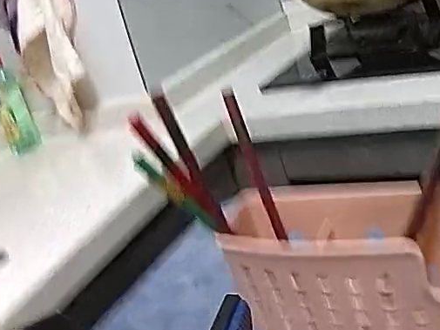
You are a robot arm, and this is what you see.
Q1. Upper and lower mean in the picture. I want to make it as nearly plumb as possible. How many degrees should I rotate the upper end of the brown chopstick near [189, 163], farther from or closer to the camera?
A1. turn it 5° closer to the camera

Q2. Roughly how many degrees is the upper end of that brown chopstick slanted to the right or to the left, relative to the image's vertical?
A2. 25° left

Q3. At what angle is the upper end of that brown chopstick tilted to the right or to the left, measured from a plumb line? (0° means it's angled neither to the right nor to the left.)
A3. 5° left

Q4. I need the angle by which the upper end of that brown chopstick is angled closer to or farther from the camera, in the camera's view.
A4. 17° closer

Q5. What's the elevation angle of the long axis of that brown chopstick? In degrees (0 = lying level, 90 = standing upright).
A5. 83°

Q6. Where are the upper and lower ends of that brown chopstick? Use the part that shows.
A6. [157, 92] and [223, 233]

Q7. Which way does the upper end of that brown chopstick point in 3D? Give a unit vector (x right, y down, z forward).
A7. x=-0.40, y=-0.86, z=-0.31

